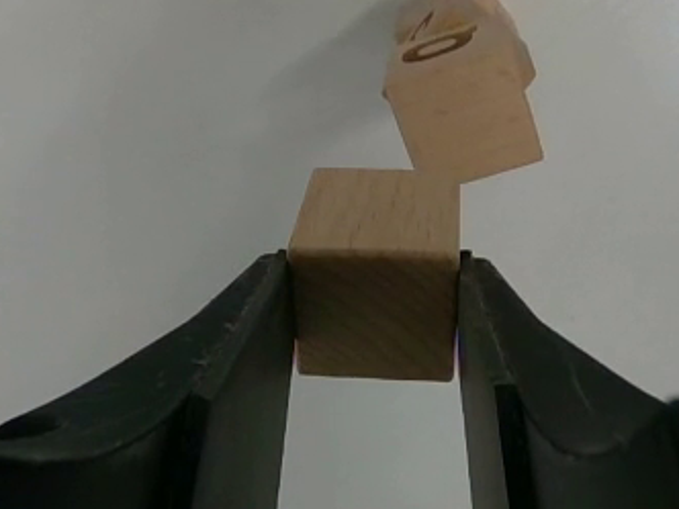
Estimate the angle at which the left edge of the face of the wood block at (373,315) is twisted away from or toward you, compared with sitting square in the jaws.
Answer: 5 deg away
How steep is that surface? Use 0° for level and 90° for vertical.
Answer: 2 deg
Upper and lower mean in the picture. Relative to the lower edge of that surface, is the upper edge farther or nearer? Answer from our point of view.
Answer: Nearer
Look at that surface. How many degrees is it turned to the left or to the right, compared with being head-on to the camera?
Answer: 8 deg left
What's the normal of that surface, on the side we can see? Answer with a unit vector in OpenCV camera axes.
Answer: x=-0.15, y=0.54, z=-0.83
